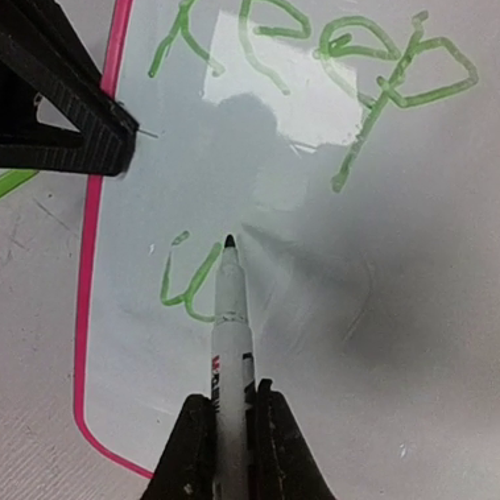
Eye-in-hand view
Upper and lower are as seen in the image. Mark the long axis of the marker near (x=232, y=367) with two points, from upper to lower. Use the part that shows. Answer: (x=229, y=235) and (x=236, y=499)
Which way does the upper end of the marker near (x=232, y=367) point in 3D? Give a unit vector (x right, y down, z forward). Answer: x=-0.05, y=-0.62, z=0.79
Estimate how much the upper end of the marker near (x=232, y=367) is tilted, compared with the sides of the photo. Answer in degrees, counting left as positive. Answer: 2
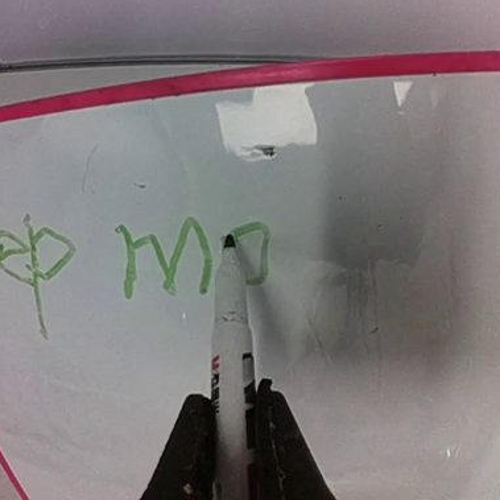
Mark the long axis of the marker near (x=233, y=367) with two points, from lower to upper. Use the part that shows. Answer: (x=237, y=499) and (x=229, y=235)
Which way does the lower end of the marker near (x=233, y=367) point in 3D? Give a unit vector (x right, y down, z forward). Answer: x=0.05, y=0.50, z=-0.87
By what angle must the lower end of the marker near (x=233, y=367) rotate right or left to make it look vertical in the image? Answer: turn it left by 2°
